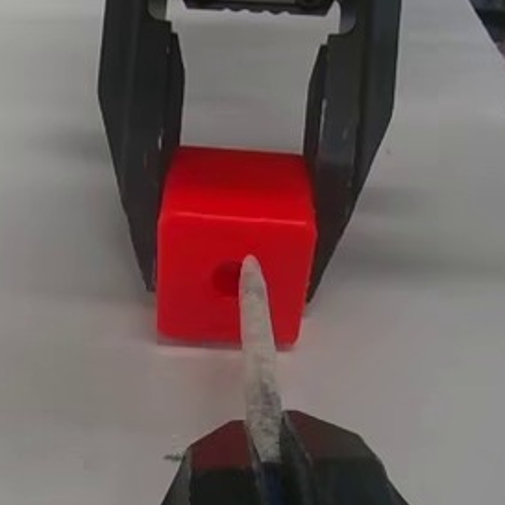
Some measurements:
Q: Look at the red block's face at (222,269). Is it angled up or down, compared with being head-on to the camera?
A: down
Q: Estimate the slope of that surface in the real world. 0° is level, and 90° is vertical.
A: 83 degrees
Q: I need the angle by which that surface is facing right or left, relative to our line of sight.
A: 0 degrees
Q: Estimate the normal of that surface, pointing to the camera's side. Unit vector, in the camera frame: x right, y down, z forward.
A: [0.03, 0.49, -0.87]
